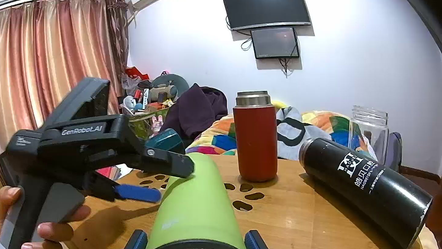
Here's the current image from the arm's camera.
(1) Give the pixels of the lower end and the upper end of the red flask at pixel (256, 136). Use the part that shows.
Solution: (257, 181) and (253, 91)
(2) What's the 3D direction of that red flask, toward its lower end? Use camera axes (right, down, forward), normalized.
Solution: [0.09, 0.98, 0.17]
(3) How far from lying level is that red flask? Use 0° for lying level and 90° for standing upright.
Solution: 89 degrees
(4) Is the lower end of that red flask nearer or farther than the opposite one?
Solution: farther
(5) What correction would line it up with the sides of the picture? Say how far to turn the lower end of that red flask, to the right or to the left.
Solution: turn it to the left by 2 degrees
